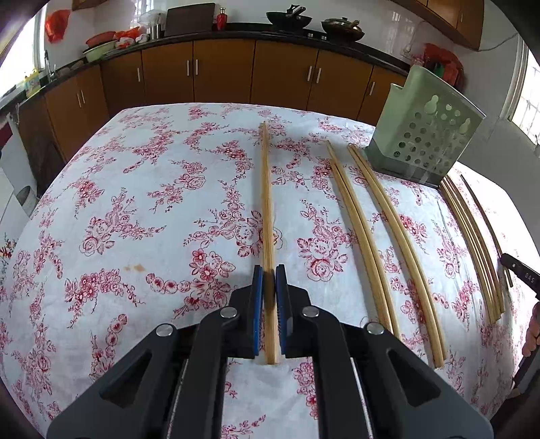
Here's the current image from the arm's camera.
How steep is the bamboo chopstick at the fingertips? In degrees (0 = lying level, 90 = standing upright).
3°
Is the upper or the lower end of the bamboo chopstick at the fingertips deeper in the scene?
the upper end
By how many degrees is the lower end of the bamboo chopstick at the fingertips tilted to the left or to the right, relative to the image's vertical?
2° to the right
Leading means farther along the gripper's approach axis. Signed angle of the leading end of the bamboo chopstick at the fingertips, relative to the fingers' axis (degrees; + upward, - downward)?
34
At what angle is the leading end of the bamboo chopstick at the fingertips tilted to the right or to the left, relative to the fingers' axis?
2° to the left
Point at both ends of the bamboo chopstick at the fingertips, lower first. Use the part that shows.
272,364 and 264,121
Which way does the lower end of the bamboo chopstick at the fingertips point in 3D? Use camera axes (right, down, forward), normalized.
[0.03, 0.75, -0.66]
